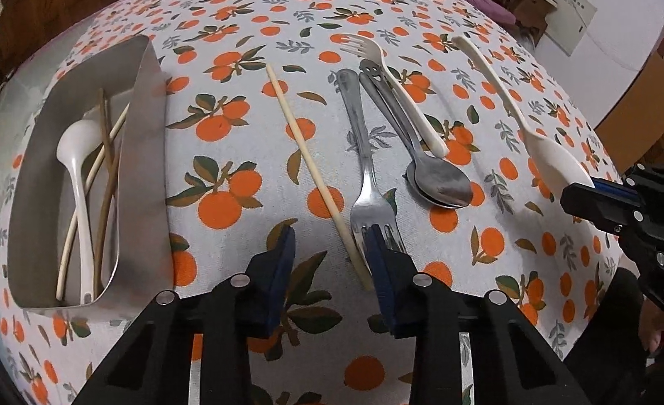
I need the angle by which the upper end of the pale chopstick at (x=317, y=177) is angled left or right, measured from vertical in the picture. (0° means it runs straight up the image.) 25 degrees left
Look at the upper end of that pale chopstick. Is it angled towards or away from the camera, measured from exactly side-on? away
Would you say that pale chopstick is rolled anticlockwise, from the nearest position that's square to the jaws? yes
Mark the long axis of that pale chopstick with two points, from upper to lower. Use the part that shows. (x=265, y=64) and (x=371, y=290)
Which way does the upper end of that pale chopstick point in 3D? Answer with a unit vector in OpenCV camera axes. [-0.41, -0.85, 0.34]
